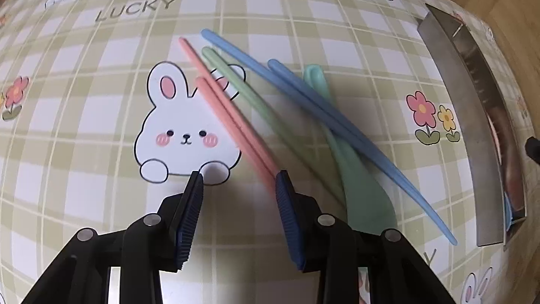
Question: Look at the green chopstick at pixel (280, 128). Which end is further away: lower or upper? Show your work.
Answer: Ends: lower (353, 212); upper (203, 47)
Axis, upper to lower (right, down, forward): (0.65, 0.75, -0.12)
Result: The upper end.

